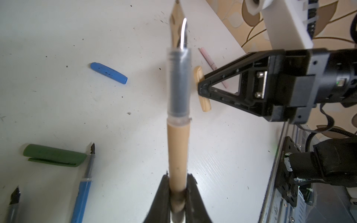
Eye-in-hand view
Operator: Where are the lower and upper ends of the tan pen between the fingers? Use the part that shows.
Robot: (177, 214) and (179, 0)
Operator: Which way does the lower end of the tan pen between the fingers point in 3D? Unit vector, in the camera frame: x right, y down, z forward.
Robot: (-0.01, 0.93, 0.37)
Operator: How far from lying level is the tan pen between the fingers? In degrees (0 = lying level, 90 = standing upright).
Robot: 41 degrees
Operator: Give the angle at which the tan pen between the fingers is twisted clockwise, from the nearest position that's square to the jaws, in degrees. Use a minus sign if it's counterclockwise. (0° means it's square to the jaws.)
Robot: 0
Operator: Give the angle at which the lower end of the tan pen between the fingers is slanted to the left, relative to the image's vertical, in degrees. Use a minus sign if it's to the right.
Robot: 0
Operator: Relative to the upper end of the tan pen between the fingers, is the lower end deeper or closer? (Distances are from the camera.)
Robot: Deeper
